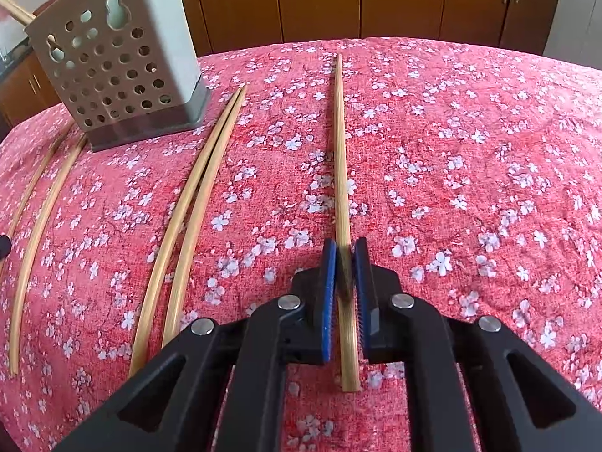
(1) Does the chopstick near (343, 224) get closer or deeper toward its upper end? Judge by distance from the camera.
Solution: Deeper
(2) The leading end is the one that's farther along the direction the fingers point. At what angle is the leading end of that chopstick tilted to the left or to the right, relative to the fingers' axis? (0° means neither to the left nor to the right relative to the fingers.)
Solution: Left by 3 degrees
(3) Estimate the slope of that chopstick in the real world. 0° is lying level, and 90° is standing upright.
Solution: 1 degree
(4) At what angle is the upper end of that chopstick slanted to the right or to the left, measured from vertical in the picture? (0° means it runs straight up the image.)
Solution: Left by 2 degrees
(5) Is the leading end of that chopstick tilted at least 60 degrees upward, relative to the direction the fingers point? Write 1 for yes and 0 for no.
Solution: 0
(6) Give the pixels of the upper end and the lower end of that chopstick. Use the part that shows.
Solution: (337, 54) and (349, 392)
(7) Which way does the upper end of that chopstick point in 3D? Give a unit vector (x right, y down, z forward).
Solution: (0.05, -0.86, 0.50)
